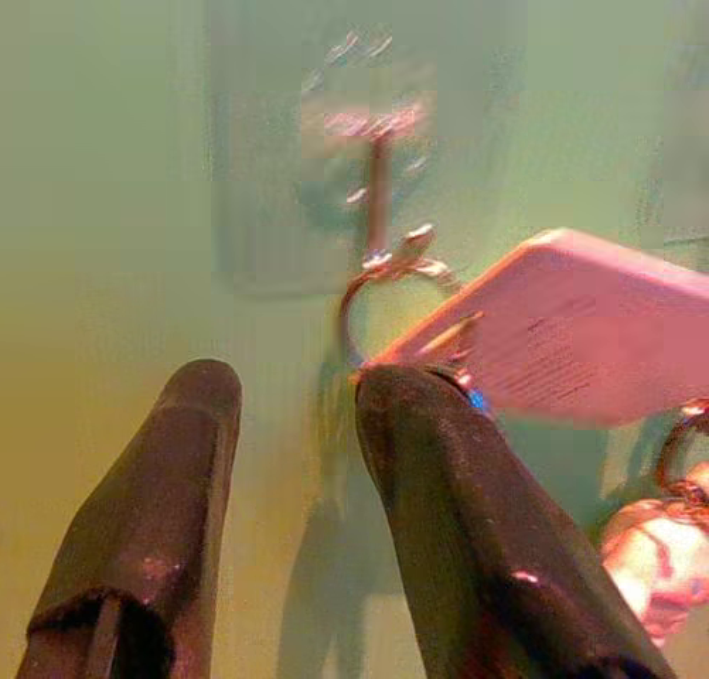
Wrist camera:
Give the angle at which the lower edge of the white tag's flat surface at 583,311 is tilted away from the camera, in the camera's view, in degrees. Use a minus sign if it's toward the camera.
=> 48
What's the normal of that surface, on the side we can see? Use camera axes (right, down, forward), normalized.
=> x=0.02, y=0.75, z=-0.66
